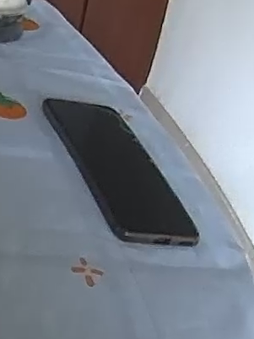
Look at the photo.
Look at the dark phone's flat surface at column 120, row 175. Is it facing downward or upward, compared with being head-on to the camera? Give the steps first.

Normal (right, down, forward): (0.37, -0.79, -0.48)
Result: up

